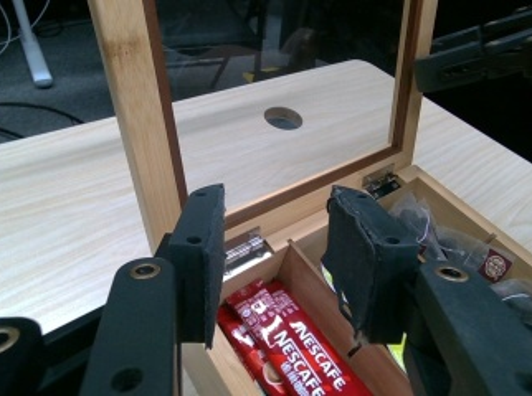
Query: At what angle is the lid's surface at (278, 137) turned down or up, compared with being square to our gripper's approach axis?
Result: 3° down
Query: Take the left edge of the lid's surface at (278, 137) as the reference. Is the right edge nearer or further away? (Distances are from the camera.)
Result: further away
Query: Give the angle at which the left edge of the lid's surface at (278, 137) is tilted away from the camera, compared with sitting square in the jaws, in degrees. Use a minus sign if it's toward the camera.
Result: -37
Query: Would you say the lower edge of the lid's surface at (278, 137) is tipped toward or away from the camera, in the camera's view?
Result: away
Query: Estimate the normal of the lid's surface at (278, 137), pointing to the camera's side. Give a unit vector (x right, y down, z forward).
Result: [0.64, 0.28, -0.71]
